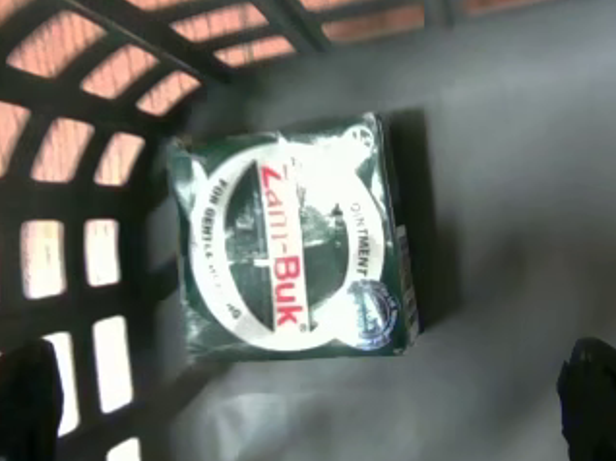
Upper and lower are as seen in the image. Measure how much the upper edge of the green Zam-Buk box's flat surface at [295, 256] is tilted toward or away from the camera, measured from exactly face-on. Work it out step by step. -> Normal (right, down, forward): x=-0.27, y=0.04, z=-0.96
Result: Toward the camera by 5°.
